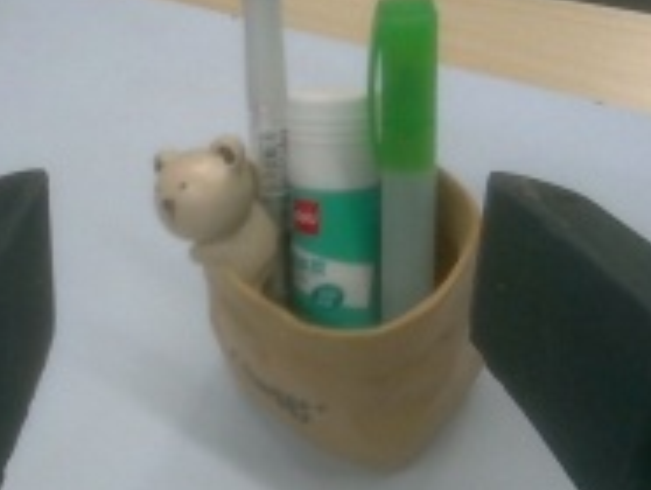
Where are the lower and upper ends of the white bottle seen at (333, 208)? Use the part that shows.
(337, 327) and (329, 91)
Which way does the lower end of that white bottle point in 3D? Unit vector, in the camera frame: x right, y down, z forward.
[0.03, 0.94, 0.33]
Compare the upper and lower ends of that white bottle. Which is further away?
Lower
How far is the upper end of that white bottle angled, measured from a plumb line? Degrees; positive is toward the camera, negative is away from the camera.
-30
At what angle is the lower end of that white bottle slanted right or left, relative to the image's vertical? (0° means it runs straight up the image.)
Right by 2 degrees
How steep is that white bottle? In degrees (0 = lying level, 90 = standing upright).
59 degrees
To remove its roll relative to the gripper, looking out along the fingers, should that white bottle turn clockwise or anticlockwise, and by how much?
Turn it clockwise by 5 degrees
